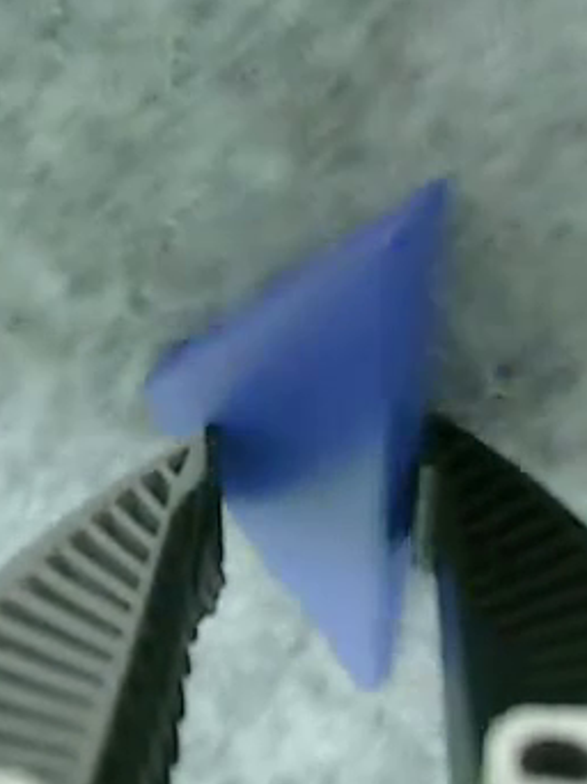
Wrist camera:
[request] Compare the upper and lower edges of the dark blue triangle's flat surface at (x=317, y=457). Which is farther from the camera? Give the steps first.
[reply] Normal (right, down, forward): (-0.37, 0.48, -0.79)
Result: lower
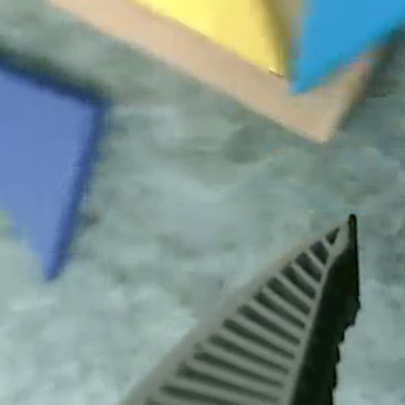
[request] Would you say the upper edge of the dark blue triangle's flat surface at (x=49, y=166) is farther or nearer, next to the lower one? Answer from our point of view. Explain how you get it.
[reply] Normal (right, down, forward): (-0.43, 0.30, -0.85)
Result: nearer
